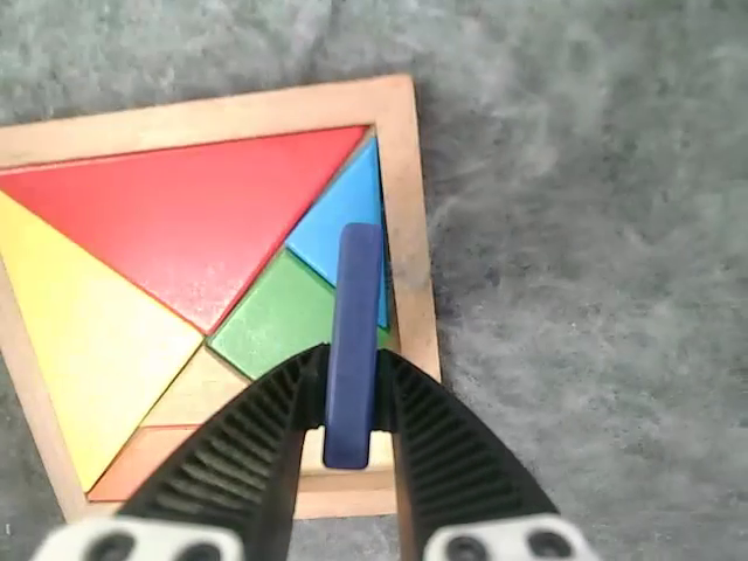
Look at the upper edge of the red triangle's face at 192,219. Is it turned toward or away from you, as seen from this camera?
toward
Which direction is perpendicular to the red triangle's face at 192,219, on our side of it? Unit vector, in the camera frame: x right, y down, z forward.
[-0.06, 0.32, -0.95]
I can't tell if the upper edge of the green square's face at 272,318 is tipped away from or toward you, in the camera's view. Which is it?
toward
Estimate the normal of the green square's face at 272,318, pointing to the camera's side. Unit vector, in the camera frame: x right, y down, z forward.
[-0.06, 0.30, -0.95]
